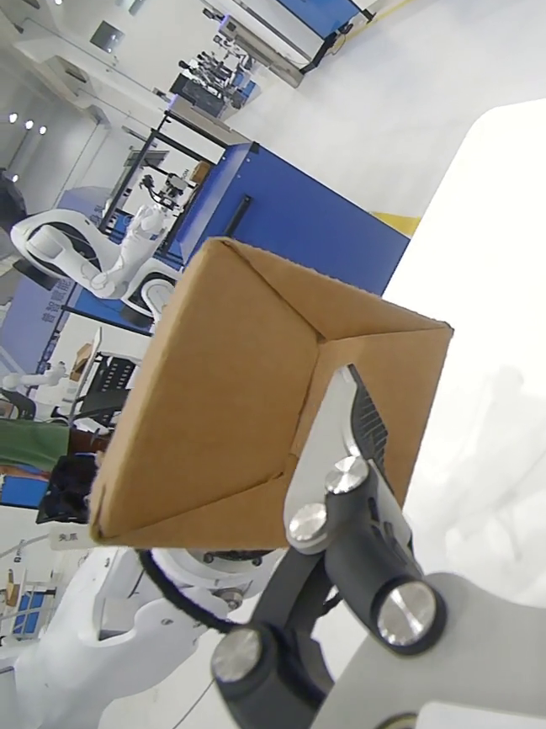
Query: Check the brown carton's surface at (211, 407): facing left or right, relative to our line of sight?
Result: Right
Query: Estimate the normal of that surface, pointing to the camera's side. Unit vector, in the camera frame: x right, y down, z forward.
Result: (0.50, 0.03, -0.86)
